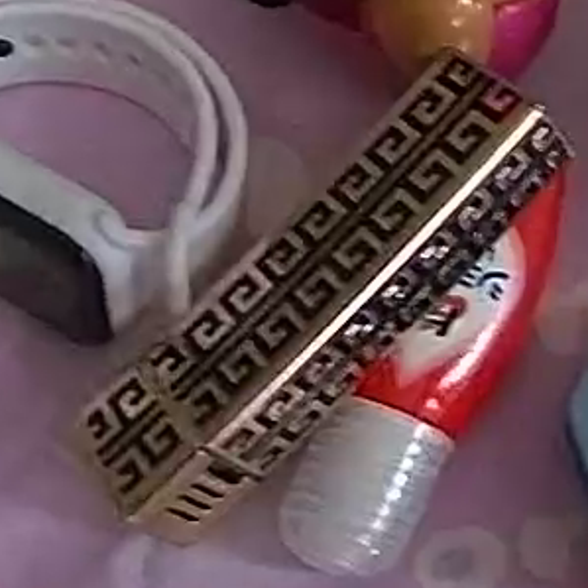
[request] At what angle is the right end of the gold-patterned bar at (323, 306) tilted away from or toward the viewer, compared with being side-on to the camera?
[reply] toward the viewer by 3°
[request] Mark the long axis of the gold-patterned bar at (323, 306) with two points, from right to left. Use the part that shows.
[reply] (524, 95) and (112, 506)
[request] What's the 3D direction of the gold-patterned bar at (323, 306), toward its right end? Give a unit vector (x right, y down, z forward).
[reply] x=0.70, y=-0.72, z=-0.06
